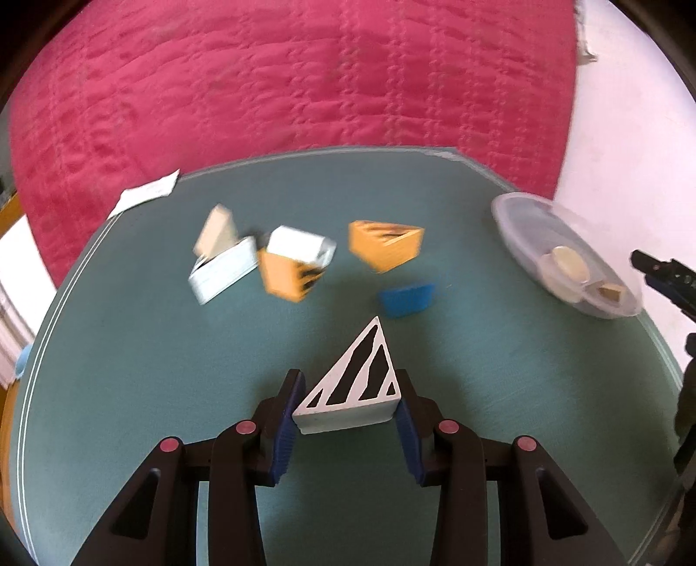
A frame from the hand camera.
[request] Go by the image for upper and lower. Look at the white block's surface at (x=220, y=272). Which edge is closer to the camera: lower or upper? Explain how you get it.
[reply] Normal (right, down, forward): (0.76, 0.42, -0.49)
Result: The upper edge.
